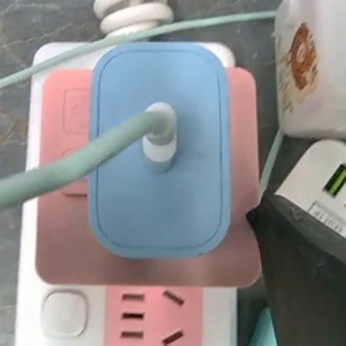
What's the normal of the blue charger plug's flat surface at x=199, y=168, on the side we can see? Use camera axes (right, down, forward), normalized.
(0.05, -0.12, -0.99)
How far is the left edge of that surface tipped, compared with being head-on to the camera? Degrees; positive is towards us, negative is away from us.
5
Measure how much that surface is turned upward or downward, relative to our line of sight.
7° upward.
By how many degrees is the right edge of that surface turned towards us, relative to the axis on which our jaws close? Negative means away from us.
2
